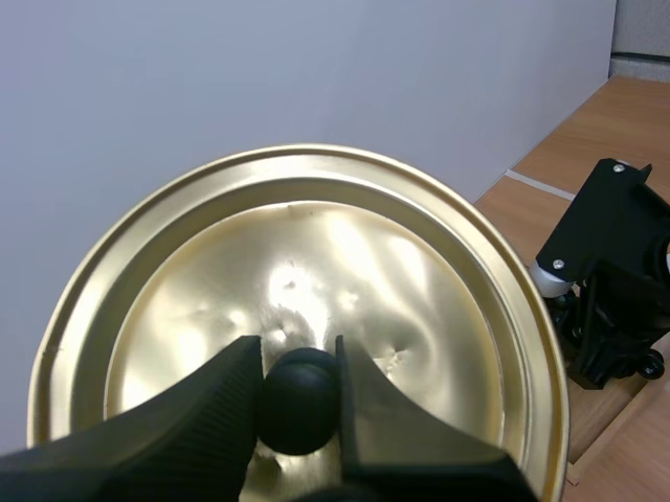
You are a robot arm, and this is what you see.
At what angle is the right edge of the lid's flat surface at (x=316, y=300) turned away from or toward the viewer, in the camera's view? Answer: toward by 4 degrees
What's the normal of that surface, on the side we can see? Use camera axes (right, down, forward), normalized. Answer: x=-0.03, y=-0.16, z=-0.99
